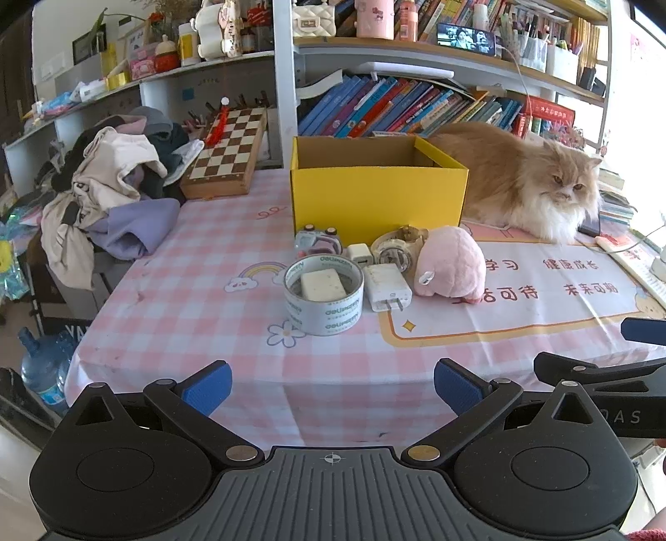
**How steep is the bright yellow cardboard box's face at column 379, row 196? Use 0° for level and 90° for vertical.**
89°.

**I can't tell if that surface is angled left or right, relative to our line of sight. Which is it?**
Right.

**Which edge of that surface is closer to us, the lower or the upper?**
The upper edge.

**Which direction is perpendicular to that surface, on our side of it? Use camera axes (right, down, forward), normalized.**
x=0.10, y=0.58, z=-0.81

